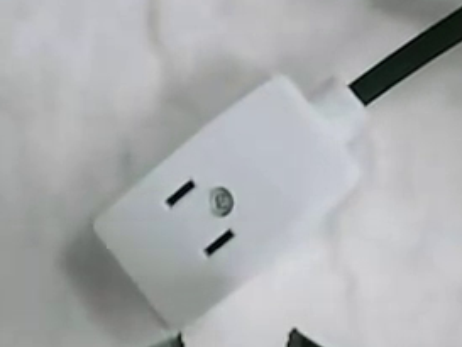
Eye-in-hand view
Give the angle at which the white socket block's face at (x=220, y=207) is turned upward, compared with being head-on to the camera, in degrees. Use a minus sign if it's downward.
-3

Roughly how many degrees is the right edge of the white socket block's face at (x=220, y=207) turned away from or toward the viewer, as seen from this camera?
7 degrees toward

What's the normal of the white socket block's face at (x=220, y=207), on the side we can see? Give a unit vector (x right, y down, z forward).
x=-0.11, y=0.01, z=-0.99

